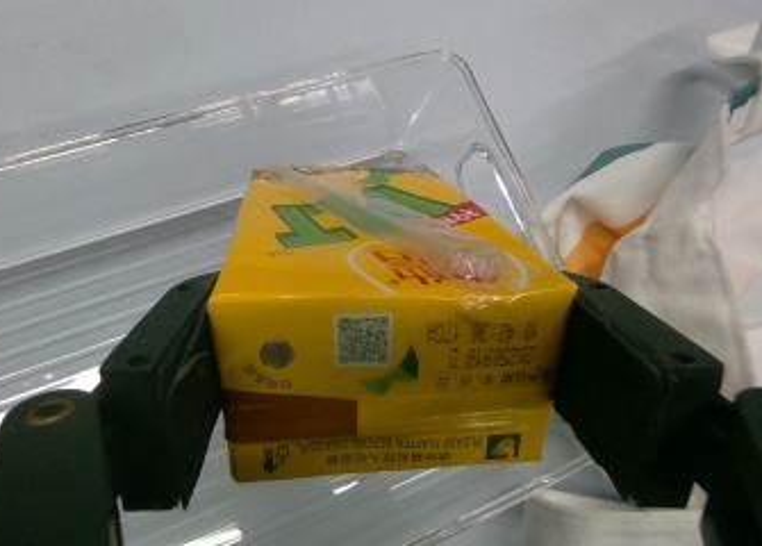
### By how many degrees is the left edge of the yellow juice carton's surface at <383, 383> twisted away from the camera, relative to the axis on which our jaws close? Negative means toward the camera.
-3

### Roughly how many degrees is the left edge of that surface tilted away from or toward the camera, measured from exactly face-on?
9° toward.

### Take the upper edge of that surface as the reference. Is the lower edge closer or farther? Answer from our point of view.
Farther.

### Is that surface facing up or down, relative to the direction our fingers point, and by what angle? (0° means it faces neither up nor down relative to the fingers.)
1° down.

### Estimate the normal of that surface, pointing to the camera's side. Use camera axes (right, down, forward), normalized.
x=0.14, y=0.31, z=-0.94

